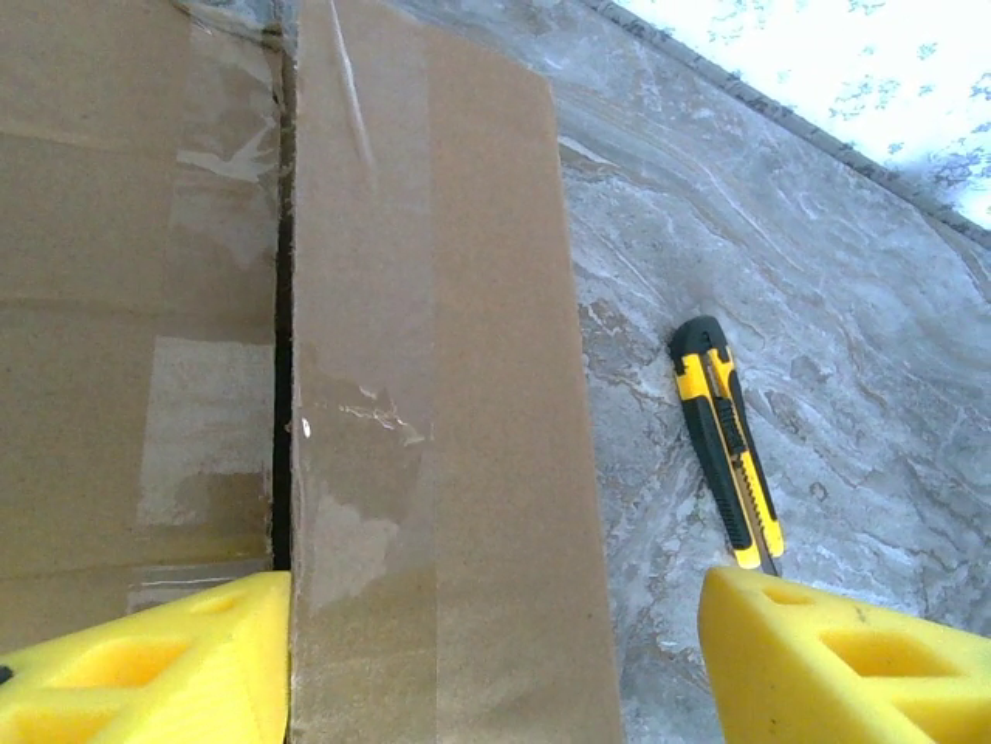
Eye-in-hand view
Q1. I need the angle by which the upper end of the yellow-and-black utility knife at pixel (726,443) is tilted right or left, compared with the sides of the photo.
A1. 18° left.

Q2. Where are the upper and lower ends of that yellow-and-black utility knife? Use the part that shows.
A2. (687,320) and (767,576)

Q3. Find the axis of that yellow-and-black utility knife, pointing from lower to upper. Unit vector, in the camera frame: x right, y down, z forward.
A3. (-0.27, -0.96, 0.10)

